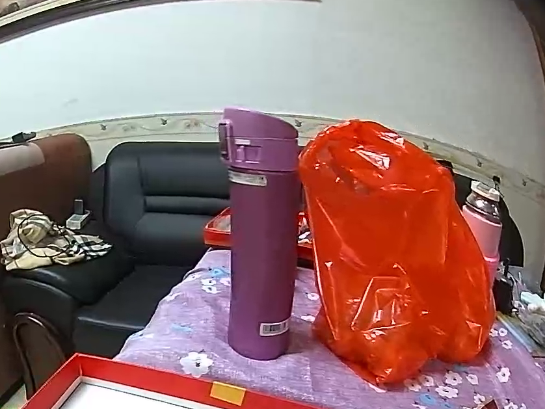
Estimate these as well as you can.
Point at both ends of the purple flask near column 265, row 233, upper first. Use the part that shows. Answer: column 259, row 108 and column 257, row 359
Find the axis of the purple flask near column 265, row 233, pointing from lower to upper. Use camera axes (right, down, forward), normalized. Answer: x=0.04, y=-0.98, z=-0.21
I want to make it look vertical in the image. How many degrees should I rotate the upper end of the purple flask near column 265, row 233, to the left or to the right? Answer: 0°
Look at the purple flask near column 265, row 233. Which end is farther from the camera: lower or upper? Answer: The lower end
